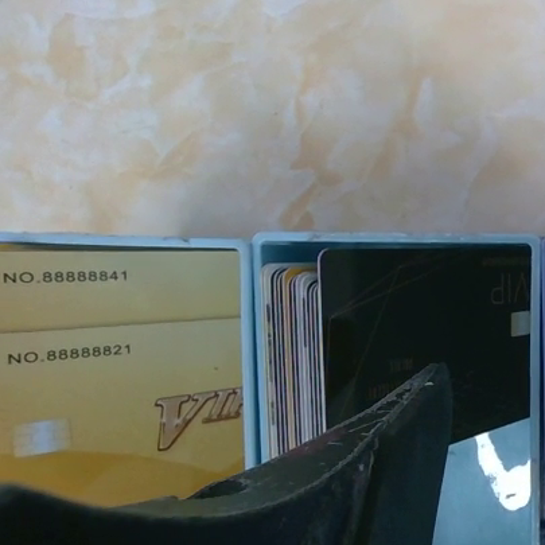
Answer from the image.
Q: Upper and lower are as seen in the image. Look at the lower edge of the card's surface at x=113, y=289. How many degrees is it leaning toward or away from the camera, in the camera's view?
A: Away by 3°
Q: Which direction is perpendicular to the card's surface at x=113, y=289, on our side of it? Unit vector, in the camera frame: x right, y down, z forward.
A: (0.26, 0.02, -0.97)
